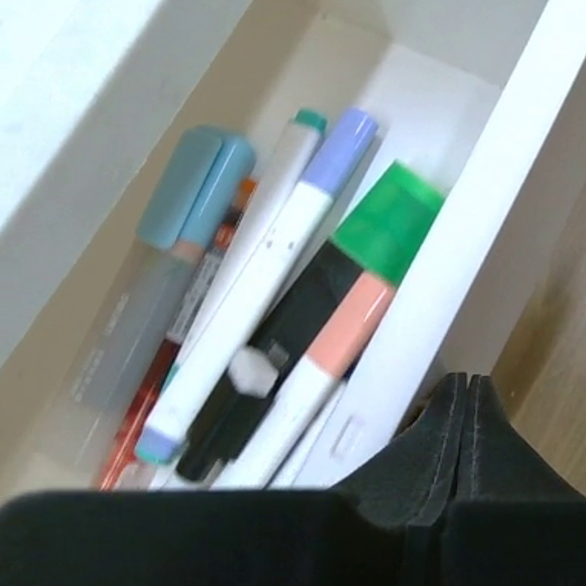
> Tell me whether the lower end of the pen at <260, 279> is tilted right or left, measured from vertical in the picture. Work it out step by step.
Ends: lower <144, 460>; upper <366, 114>
Result: Left
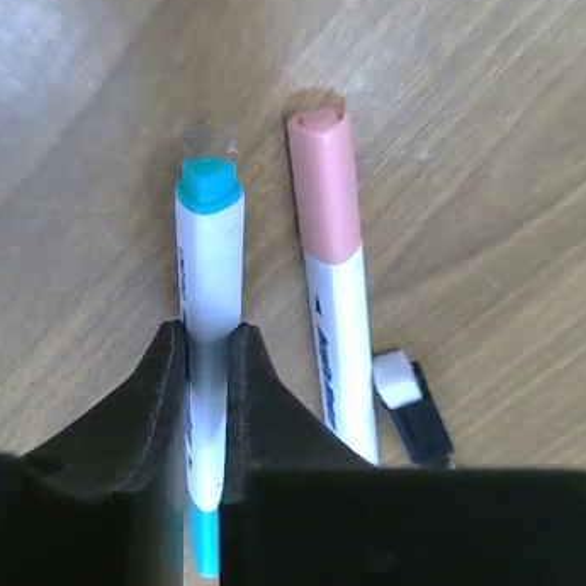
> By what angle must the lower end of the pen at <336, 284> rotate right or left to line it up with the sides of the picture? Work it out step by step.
Ends: lower <353, 464>; upper <319, 108>
Result: Turn it 5 degrees left
